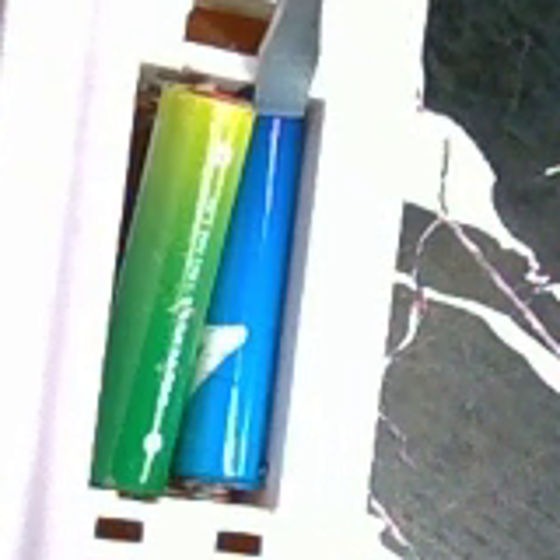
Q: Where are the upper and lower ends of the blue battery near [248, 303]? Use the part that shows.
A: [280, 114] and [218, 486]
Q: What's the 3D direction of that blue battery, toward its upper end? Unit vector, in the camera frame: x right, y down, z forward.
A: (0.16, -0.98, 0.13)
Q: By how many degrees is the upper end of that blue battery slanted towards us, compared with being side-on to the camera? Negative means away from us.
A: -7
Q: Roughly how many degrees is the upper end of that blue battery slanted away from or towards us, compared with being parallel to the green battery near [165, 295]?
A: 4° away from us
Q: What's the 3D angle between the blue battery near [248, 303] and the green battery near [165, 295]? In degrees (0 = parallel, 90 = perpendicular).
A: 5°
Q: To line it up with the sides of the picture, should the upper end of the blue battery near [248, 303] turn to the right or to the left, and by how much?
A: Turn it 9° to the left
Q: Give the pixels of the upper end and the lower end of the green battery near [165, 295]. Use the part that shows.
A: [209, 91] and [123, 492]
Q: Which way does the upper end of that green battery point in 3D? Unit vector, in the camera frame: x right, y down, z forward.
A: (0.21, -0.98, 0.07)
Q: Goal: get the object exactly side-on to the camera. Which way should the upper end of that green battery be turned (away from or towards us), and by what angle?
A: Turn it 3° towards us
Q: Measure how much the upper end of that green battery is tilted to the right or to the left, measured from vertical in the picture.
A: 12° to the right
